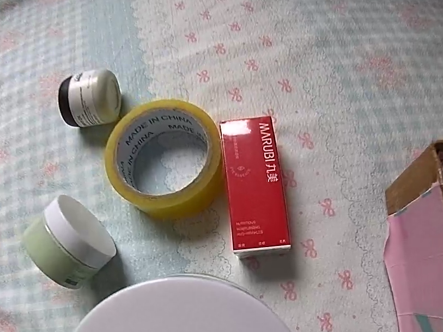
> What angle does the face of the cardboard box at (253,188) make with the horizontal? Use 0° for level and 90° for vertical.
2°
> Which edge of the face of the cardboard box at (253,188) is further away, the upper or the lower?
the upper edge
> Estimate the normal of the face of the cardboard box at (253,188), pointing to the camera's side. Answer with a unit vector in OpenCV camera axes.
x=-0.13, y=-0.33, z=-0.94
